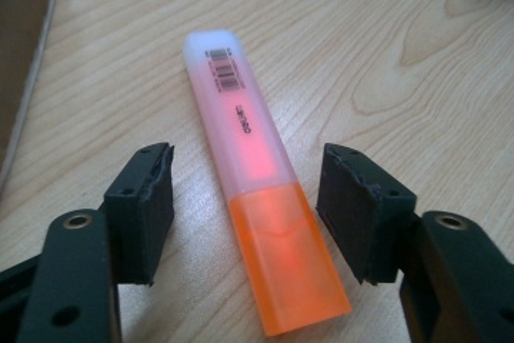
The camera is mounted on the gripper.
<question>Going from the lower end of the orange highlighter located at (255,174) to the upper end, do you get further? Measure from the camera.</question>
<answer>yes</answer>
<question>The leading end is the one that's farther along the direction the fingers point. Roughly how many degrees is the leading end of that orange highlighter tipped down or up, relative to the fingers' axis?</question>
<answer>up by 44°</answer>
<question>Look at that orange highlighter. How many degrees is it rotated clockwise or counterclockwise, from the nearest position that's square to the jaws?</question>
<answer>counterclockwise by 23°</answer>
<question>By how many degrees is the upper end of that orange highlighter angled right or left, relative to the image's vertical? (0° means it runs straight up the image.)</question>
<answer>left by 21°</answer>
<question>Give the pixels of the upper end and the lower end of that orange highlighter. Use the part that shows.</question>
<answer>(200,29) and (311,324)</answer>
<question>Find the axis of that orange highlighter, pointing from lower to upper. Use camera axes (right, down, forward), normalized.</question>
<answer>[-0.32, -0.85, 0.43]</answer>
